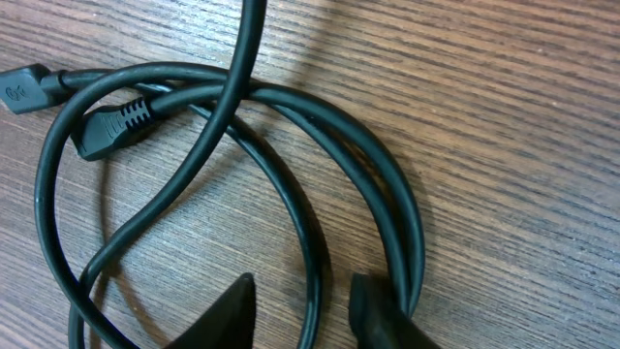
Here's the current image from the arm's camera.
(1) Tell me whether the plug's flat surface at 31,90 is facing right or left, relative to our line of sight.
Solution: Left.
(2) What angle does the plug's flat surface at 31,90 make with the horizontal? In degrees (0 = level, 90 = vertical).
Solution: 16 deg.
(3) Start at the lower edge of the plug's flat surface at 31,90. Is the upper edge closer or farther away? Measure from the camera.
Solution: Closer.
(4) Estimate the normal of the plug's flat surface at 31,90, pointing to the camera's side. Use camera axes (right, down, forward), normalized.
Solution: x=-0.15, y=0.43, z=-0.89
